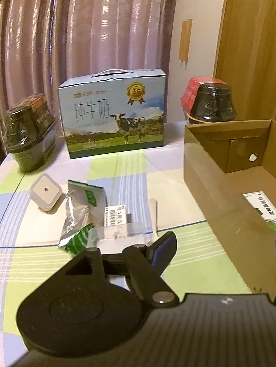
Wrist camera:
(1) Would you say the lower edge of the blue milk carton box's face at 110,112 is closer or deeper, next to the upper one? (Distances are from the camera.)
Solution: Deeper
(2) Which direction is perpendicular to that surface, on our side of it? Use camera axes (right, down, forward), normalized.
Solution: x=0.08, y=0.59, z=-0.80
